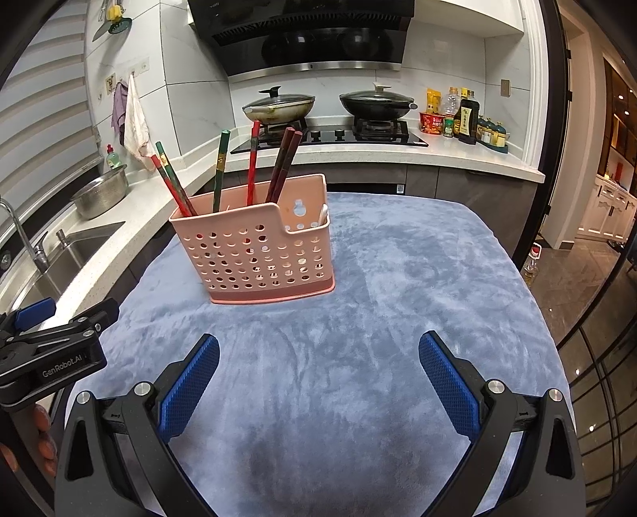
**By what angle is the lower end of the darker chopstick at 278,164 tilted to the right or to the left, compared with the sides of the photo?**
17° to the left.

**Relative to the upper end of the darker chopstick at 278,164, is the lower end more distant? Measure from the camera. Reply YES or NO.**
YES

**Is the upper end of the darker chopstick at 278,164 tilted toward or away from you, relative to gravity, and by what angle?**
13° toward me.

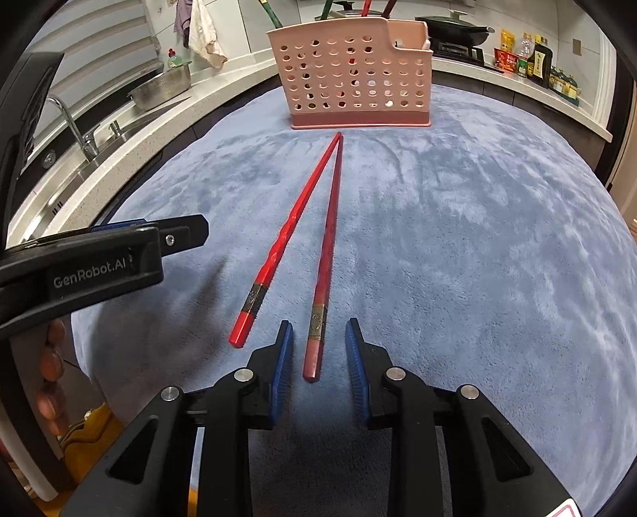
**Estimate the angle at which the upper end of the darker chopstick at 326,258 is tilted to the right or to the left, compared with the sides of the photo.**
7° to the right.

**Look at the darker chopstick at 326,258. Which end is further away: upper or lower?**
The upper end.

